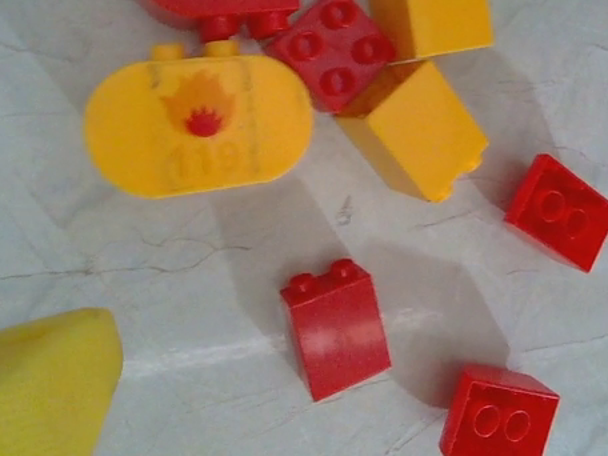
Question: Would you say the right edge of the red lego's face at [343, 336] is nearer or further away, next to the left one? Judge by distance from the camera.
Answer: further away

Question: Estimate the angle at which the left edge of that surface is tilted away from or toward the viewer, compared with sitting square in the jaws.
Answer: 22 degrees toward the viewer

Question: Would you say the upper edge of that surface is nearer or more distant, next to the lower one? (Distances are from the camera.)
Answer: nearer

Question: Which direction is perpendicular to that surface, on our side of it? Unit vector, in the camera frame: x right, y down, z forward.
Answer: [0.26, 0.22, -0.94]

